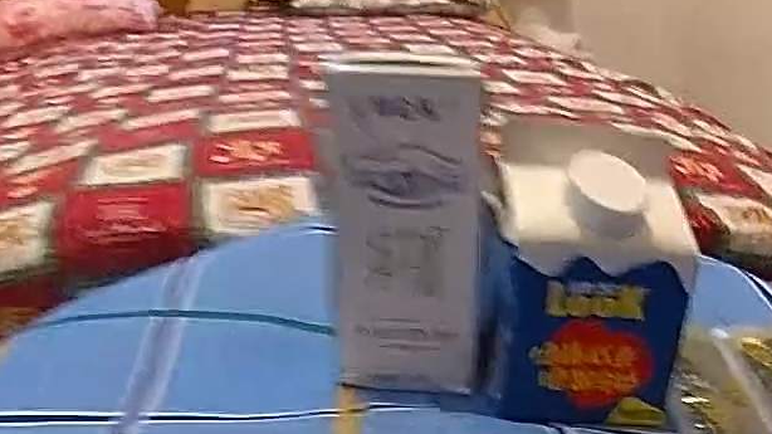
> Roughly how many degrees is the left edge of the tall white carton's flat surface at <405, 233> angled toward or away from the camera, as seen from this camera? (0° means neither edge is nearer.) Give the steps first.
Normal (right, down, forward): (-0.03, 0.31, -0.95)
Result: 0°
